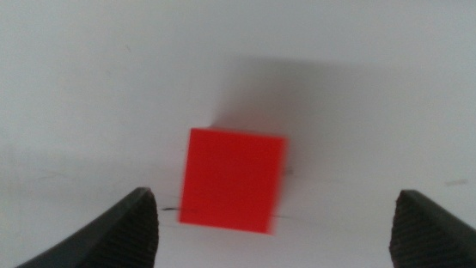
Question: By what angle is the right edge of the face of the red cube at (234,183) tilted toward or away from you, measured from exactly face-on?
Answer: Toward me by 7°

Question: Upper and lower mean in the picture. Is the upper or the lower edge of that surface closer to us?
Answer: The upper edge

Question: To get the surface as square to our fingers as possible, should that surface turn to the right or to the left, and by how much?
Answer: Turn it to the right by 4°

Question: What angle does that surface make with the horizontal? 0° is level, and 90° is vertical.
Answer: 2°

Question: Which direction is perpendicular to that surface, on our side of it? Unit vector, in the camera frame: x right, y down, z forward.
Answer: [-0.11, 0.09, -0.99]

